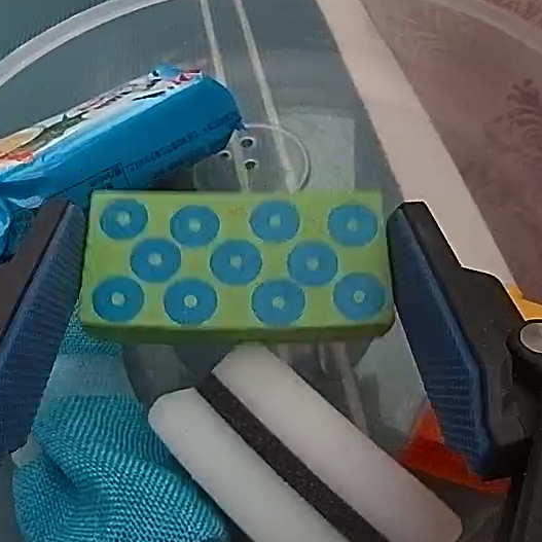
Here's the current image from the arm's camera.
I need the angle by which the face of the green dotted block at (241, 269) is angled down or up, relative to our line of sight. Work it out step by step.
Normal (right, down, forward): [0.01, -0.16, -0.99]
Result: 9 deg up

